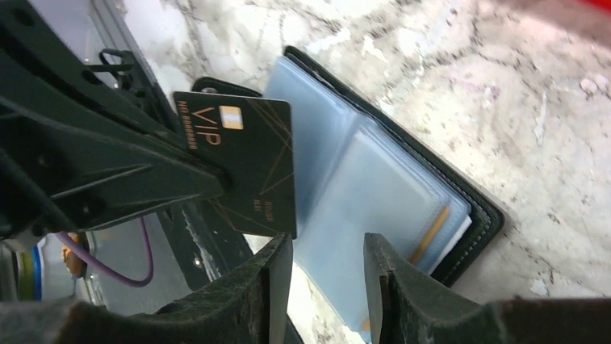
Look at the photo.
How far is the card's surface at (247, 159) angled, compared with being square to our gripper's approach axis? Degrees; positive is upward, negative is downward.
10

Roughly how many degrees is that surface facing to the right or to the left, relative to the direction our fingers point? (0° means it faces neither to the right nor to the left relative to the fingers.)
Left by 6°

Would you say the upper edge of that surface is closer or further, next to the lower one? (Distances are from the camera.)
Closer

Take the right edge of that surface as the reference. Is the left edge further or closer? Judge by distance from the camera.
Further

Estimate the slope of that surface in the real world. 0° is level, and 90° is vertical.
47°

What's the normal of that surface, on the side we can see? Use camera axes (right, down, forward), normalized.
[-0.18, 0.58, -0.79]

